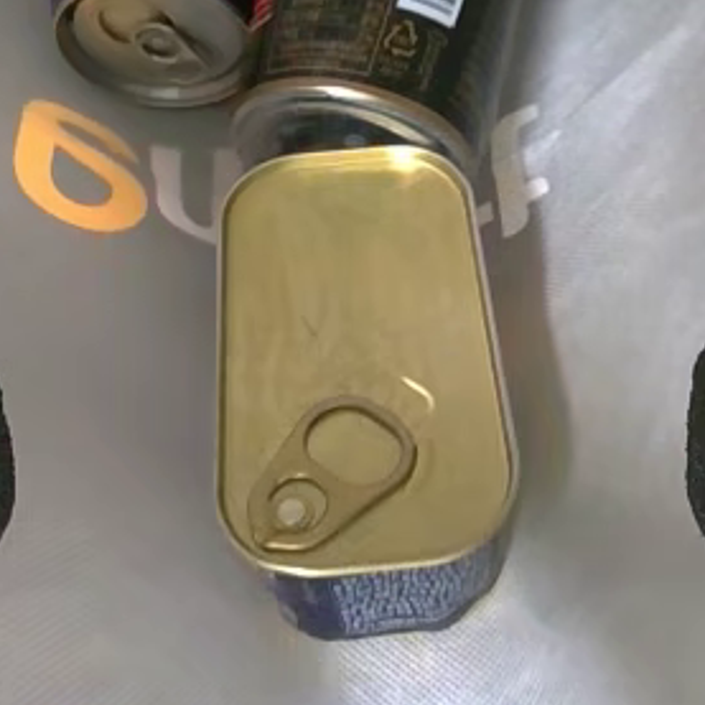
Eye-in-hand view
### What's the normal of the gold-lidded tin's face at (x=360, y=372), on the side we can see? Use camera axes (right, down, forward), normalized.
(-0.02, -0.39, -0.92)

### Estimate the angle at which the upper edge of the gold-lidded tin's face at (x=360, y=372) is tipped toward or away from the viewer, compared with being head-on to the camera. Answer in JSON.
{"direction": "away", "degrees": 22}

